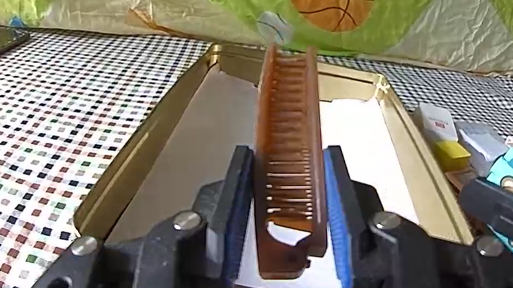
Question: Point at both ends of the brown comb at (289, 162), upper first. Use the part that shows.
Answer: (286, 45) and (293, 278)

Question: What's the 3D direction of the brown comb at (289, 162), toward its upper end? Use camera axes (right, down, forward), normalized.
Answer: (0.02, -0.89, 0.45)

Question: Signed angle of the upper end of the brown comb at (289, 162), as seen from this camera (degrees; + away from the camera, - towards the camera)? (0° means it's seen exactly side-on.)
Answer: 27

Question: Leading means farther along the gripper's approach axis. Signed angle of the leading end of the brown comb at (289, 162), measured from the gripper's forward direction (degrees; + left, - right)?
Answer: 2

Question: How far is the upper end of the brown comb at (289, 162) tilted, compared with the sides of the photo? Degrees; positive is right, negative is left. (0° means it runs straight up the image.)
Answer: -2

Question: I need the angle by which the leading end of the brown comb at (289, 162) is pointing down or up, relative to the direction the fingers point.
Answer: up by 35°

